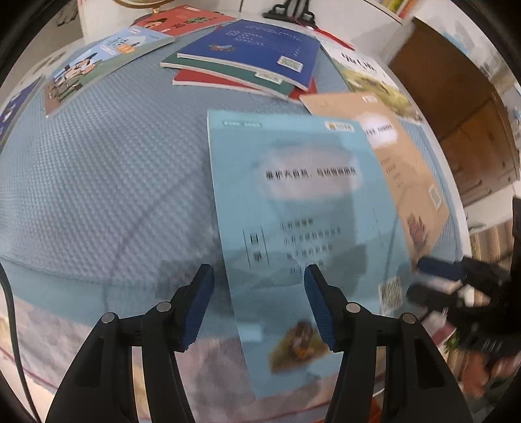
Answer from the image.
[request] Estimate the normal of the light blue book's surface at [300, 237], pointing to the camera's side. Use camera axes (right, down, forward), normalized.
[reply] (0.21, -0.32, -0.92)
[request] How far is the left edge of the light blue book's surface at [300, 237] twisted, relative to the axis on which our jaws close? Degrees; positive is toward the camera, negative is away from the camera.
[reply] 11
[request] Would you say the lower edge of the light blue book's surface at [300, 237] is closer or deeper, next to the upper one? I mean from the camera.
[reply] closer
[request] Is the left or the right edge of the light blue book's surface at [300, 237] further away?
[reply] right
